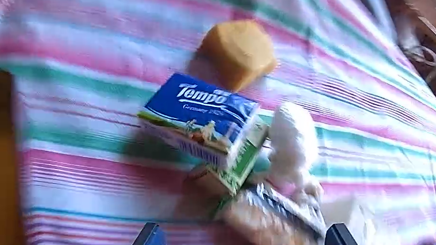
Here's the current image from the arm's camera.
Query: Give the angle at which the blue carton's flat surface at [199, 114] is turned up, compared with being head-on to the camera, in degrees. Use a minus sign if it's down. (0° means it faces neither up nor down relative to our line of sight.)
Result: 40
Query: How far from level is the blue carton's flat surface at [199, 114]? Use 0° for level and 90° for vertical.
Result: 32 degrees.
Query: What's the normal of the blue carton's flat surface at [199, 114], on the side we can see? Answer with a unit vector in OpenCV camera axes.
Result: x=-0.01, y=-0.62, z=-0.78
